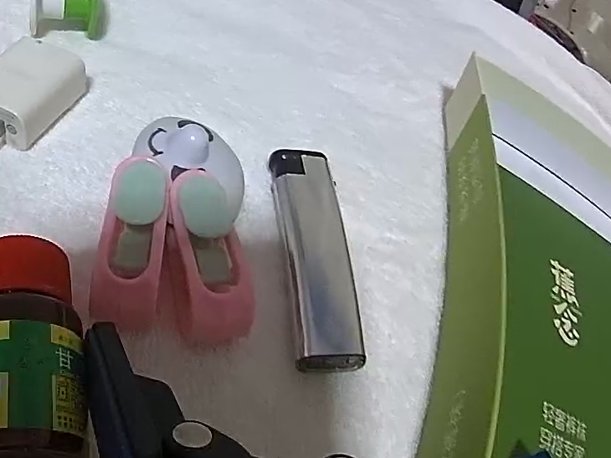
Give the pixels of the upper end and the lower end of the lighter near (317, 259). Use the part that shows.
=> (289, 146) and (336, 374)
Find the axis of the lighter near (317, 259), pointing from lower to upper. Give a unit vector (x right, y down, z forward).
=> (-0.20, -0.82, 0.54)
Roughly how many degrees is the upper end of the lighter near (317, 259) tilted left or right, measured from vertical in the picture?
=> 12 degrees left.
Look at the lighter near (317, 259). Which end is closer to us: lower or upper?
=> Lower.
